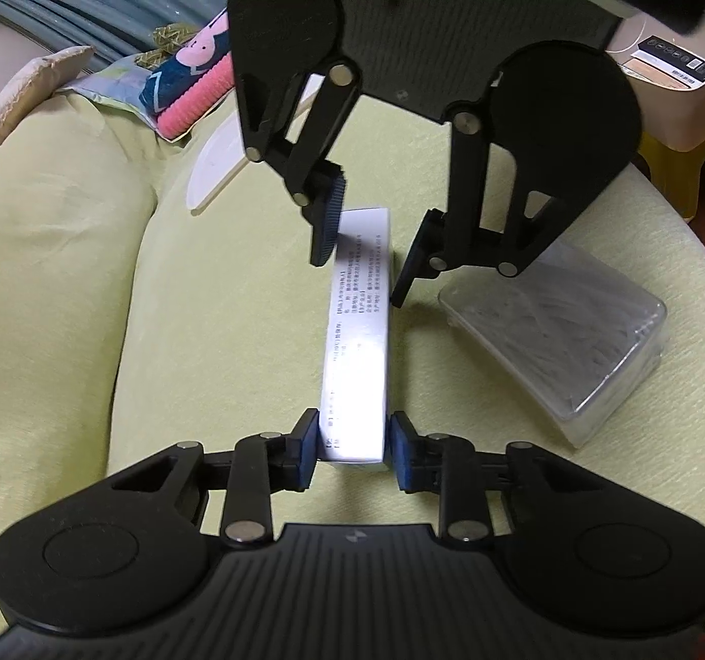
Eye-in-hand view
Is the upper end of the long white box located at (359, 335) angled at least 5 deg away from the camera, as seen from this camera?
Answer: yes
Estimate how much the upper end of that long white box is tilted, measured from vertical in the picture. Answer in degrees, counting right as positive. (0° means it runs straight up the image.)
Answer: 4
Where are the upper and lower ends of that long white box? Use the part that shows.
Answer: (367, 207) and (351, 463)
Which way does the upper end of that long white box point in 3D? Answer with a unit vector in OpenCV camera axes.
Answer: (0.07, -0.91, 0.40)
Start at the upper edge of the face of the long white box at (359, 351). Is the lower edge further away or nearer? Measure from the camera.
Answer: nearer
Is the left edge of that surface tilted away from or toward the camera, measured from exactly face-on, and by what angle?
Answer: away from the camera by 6 deg
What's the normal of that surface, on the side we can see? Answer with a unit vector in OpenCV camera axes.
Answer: (-0.11, -0.41, -0.91)
